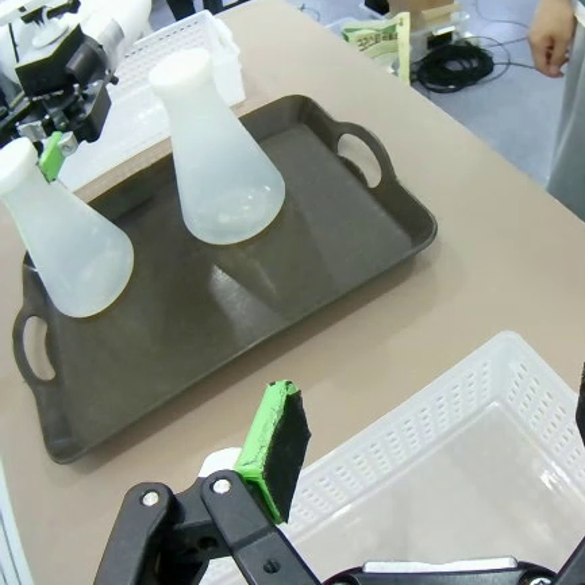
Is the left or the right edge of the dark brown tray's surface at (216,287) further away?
the left edge
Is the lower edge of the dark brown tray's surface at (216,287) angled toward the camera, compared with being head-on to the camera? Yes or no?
yes
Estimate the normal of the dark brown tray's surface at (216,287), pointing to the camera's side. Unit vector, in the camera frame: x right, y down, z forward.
[-0.26, -0.55, -0.80]
